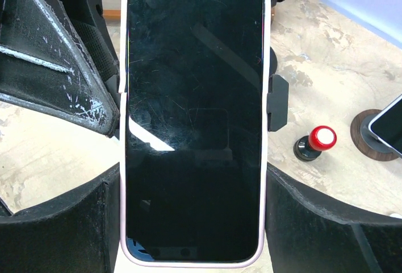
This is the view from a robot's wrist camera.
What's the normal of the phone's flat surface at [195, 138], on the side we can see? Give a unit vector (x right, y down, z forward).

(0.00, -0.02, -1.00)

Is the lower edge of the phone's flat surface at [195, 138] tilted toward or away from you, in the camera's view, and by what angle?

toward me by 1°

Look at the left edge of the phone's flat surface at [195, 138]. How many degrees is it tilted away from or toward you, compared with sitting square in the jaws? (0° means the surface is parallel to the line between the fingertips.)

away from me by 1°

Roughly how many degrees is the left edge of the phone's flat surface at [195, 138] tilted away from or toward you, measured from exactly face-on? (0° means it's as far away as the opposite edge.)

away from me by 1°

